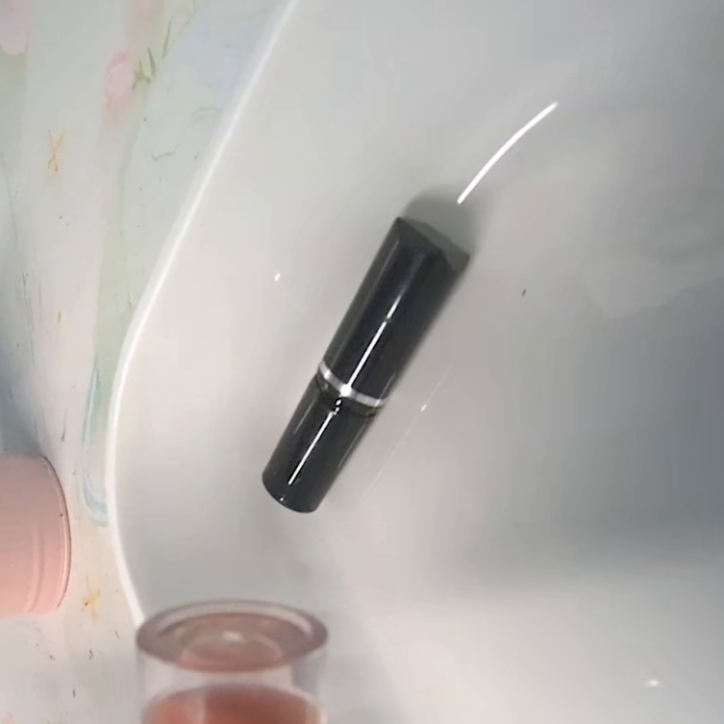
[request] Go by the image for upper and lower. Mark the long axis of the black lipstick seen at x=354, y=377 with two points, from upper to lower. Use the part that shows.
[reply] x=440, y=233 and x=279, y=502
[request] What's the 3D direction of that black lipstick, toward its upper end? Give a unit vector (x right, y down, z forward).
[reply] (0.49, -0.78, -0.38)
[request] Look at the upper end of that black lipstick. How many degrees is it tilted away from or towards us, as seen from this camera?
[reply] 25 deg towards
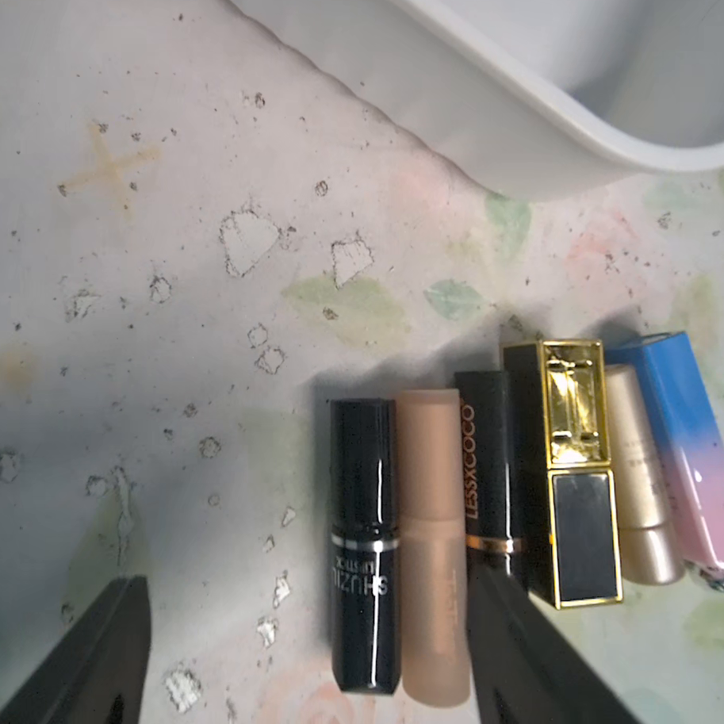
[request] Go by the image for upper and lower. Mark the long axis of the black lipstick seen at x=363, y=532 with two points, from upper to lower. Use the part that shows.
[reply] x=365, y=398 and x=361, y=693
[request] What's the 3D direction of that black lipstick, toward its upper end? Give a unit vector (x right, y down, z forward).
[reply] (0.02, -1.00, 0.01)
